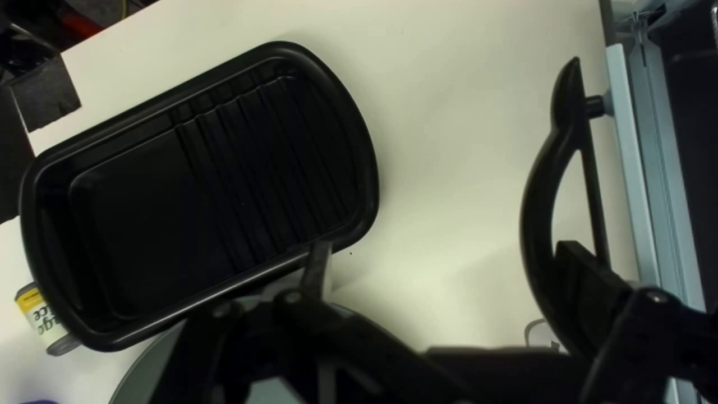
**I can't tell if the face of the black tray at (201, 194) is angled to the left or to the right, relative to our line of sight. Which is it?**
left

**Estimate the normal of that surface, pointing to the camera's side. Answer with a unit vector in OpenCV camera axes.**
(-0.10, -0.06, -0.99)

